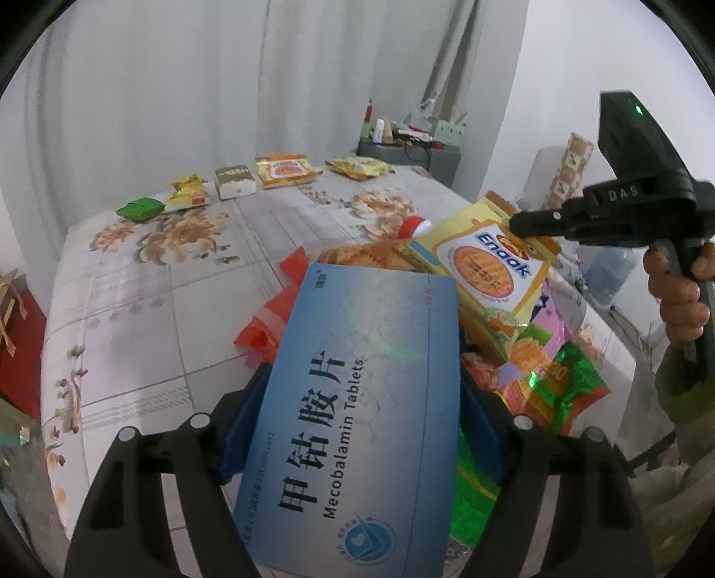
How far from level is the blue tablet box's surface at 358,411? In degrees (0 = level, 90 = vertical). 10 degrees.
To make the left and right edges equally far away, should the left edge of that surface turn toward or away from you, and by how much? Turn it toward me by 1 degree.
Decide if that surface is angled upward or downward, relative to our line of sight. Upward.
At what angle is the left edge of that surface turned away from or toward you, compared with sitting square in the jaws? Away from me by 2 degrees.
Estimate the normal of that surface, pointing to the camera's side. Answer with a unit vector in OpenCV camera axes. [-0.01, -0.68, -0.73]
